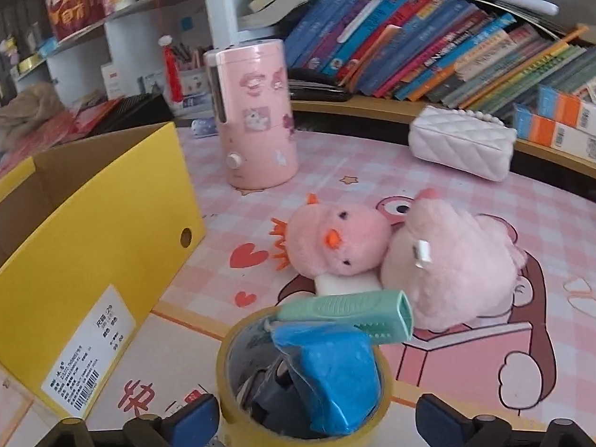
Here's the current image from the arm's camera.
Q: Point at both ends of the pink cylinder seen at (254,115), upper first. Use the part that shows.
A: (245,43) and (265,188)
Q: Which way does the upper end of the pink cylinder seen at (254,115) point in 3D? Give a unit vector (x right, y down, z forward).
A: x=-0.09, y=-0.83, z=-0.54
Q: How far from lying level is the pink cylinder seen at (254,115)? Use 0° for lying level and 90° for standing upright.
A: 88 degrees
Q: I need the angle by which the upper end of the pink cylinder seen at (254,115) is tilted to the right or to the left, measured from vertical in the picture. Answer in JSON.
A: {"direction": "left", "degrees": 8}
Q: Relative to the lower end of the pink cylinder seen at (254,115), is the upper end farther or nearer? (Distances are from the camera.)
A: nearer
